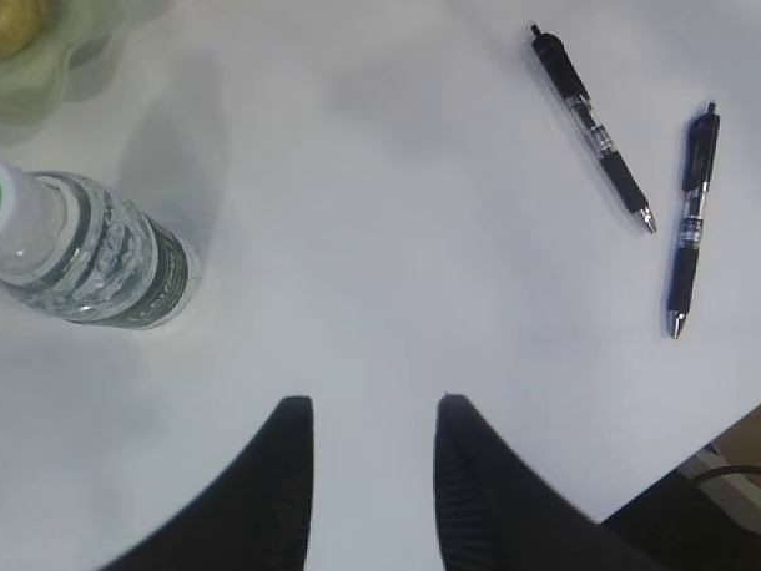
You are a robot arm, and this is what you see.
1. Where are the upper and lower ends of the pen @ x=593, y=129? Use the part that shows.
x=535, y=24 and x=651, y=233
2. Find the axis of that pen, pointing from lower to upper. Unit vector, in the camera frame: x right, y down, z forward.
[-0.45, -0.89, 0.08]
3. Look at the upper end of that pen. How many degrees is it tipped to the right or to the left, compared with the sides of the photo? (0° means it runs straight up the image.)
29° left
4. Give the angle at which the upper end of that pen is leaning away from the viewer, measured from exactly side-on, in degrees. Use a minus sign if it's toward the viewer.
8
